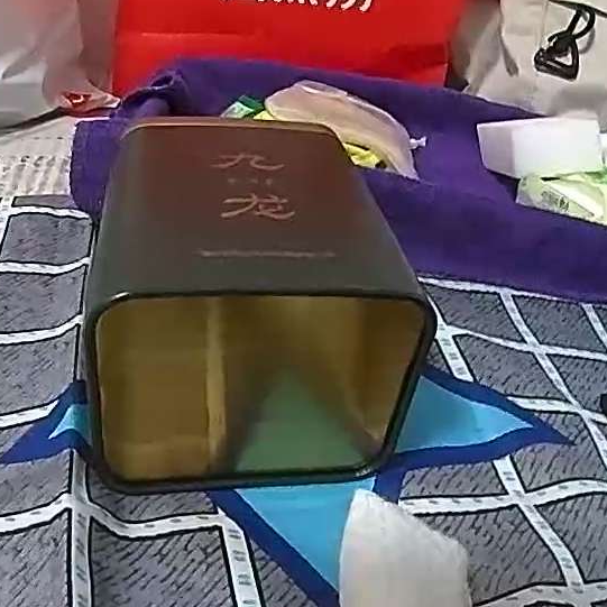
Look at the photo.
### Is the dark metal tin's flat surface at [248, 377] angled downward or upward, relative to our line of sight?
down

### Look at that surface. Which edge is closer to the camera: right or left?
left

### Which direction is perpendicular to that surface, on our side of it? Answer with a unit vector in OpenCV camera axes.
[0.16, 0.57, -0.80]

